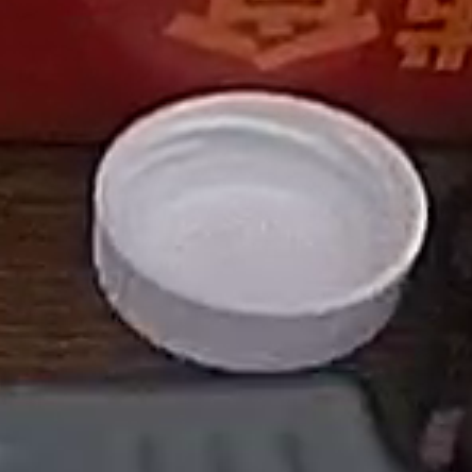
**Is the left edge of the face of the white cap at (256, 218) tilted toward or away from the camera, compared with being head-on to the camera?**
toward

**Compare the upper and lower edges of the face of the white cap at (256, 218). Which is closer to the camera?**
lower

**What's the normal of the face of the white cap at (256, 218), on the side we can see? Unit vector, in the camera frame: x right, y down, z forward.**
[0.13, -0.69, -0.71]

